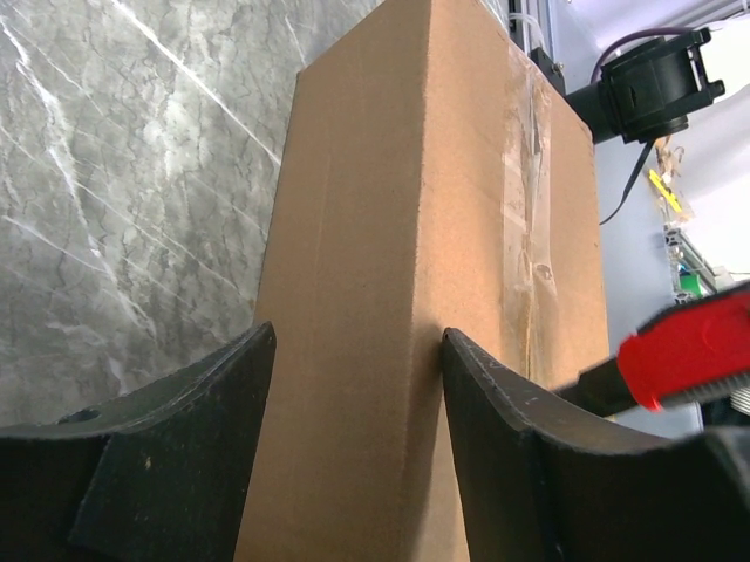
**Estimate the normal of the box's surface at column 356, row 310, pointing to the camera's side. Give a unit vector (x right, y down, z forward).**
(-0.70, -0.32, -0.64)

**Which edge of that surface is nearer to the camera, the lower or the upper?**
Lower

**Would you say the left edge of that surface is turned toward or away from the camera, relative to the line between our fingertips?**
Away

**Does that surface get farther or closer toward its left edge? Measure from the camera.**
Farther

